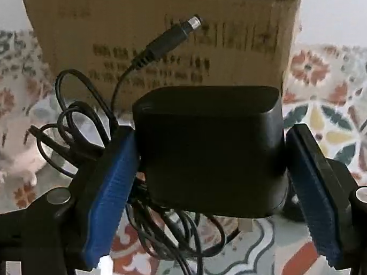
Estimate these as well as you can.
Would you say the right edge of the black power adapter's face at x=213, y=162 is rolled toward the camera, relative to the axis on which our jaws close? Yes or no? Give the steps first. Normal (right, down, forward): (-0.32, 0.43, -0.84)
Line between the fingertips: (1.00, 0.01, -0.08)
Result: yes
